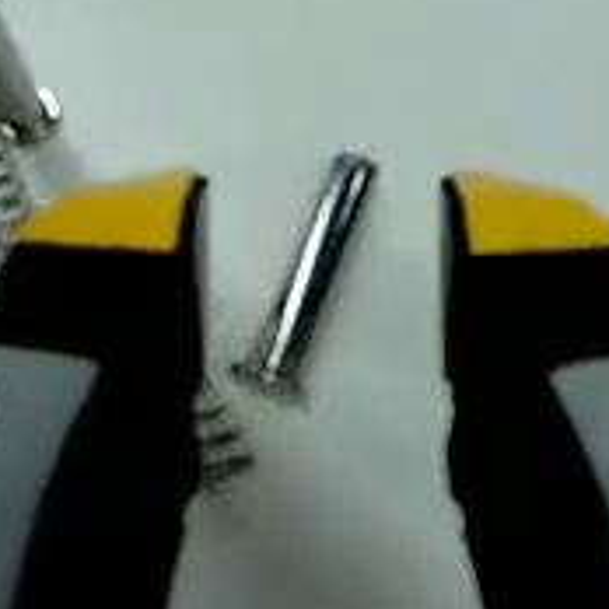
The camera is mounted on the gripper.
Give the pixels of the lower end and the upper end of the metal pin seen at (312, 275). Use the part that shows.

(263, 393) and (357, 155)

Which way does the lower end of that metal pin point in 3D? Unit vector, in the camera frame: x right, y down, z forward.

(-0.33, 0.89, -0.32)

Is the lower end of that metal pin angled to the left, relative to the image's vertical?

Yes

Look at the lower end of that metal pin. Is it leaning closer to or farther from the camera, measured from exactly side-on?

Closer

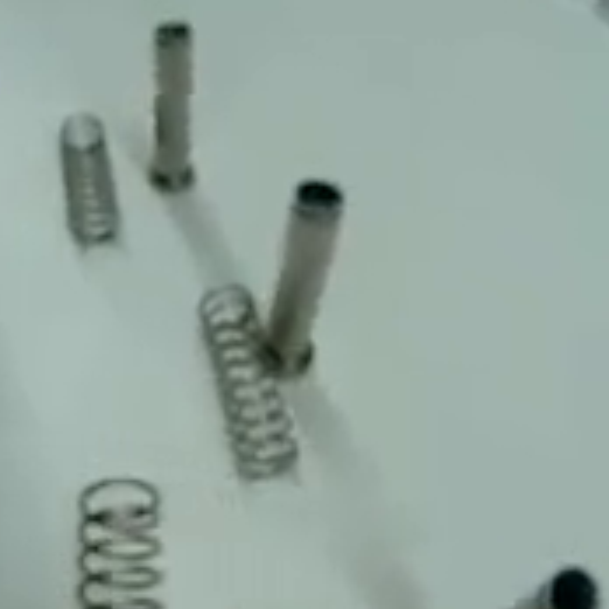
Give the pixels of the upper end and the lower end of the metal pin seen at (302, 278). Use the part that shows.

(322, 181) and (279, 374)

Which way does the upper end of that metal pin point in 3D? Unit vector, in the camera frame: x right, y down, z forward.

(0.16, -0.66, -0.73)

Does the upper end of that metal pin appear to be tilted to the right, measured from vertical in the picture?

Yes

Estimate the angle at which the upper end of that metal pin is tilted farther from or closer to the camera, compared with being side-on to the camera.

46° closer

